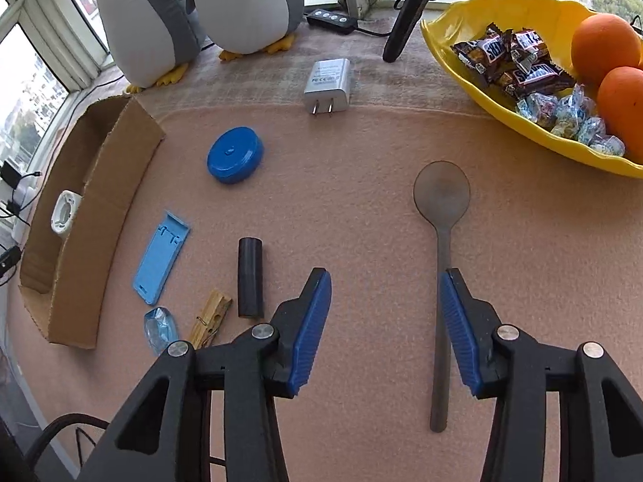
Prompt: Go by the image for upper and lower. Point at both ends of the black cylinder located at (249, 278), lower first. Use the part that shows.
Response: (251, 319) and (249, 237)

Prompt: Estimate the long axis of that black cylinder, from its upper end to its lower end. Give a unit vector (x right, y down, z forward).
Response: (0.07, 0.94, -0.32)

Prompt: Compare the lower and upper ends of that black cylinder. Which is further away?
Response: the upper end

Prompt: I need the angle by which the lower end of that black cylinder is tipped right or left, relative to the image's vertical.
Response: right by 1 degree

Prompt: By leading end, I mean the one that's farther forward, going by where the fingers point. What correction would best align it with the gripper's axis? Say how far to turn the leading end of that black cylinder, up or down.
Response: turn it down by 49 degrees

